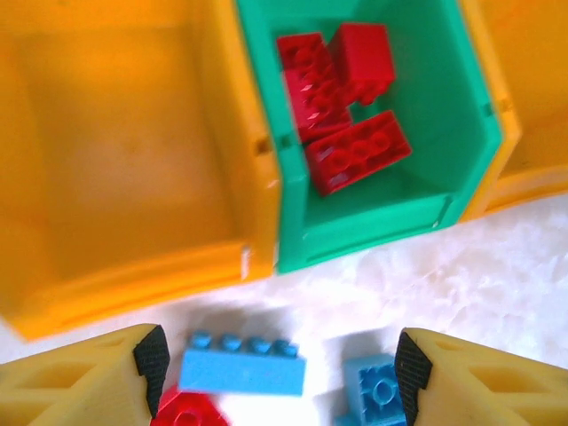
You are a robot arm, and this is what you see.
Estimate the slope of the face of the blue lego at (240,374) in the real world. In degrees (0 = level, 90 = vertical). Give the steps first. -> Normal (right, down, forward): (0.26, -0.14, -0.95)
Up: (0.27, -0.14, -0.95)
Result: 0°.
